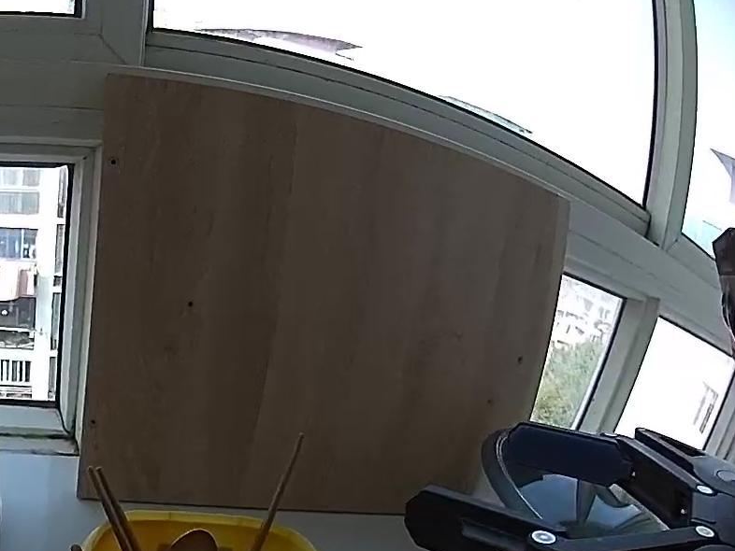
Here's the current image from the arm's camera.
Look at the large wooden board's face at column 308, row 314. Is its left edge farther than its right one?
Nope.
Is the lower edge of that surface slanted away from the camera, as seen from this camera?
Yep.
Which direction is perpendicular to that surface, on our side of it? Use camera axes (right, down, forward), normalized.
[0.47, 0.13, -0.87]
